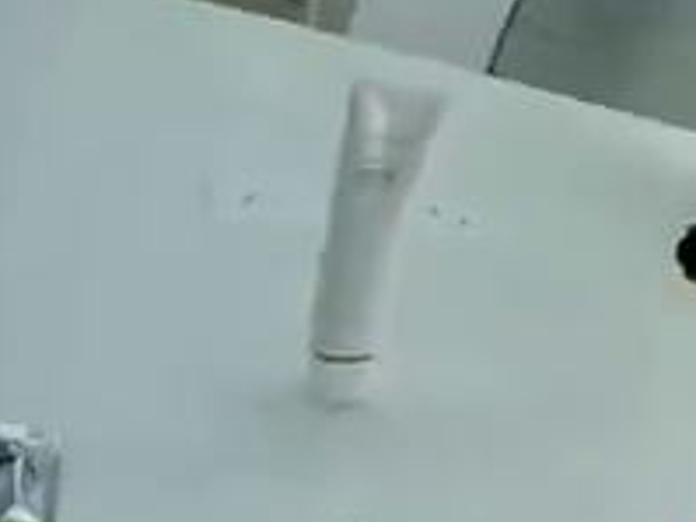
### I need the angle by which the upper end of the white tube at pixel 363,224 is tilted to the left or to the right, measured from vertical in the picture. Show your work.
Ends: upper 403,80; lower 337,371
Result: 13° to the right

